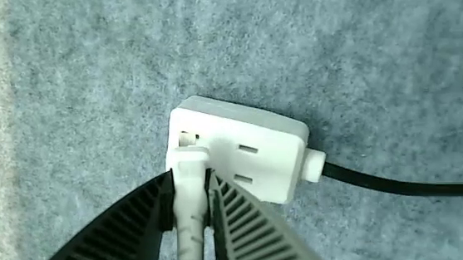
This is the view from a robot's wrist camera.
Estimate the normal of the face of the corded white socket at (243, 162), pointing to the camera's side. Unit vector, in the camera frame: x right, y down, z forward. [-0.11, 0.33, -0.94]
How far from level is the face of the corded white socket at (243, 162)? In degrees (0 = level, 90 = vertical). 3°
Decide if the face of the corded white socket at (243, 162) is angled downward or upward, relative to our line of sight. down
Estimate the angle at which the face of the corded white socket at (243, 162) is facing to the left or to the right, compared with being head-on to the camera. 5° left
